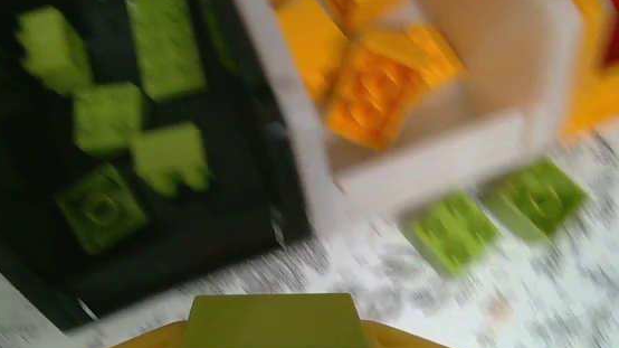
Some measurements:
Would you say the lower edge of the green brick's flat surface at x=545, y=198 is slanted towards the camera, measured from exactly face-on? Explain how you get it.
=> Normal (right, down, forward): x=0.02, y=-0.18, z=-0.98
Result: Yes.
